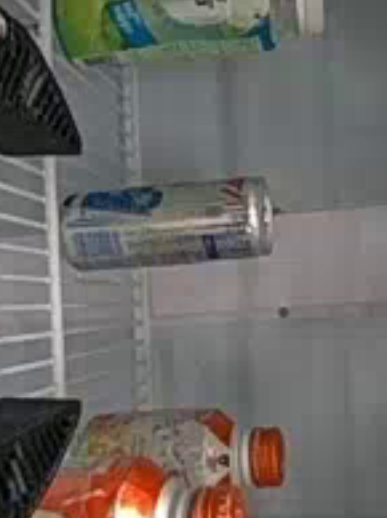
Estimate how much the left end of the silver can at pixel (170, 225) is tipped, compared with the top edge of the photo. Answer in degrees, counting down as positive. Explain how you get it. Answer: Ends: left (63, 237); right (272, 213)
Result: 7
